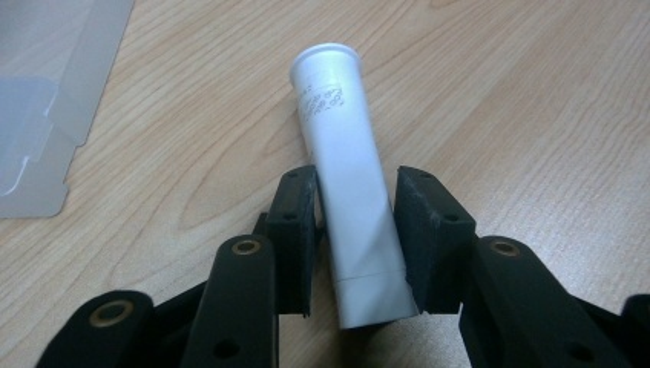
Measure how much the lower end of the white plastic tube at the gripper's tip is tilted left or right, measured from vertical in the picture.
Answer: 13° right
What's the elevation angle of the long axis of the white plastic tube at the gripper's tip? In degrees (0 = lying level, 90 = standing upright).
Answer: 9°
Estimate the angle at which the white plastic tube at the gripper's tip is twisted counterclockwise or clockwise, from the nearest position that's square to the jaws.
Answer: 13° counterclockwise
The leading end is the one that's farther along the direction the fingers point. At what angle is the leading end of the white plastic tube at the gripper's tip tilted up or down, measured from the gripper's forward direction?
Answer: 58° up
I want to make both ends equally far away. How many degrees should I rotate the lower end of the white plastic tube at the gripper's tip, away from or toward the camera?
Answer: Turn it 16° away from the camera
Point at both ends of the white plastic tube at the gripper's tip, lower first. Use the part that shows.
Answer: (381,322) and (318,45)
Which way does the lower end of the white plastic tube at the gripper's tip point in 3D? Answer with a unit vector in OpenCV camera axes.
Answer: x=0.20, y=0.95, z=-0.25
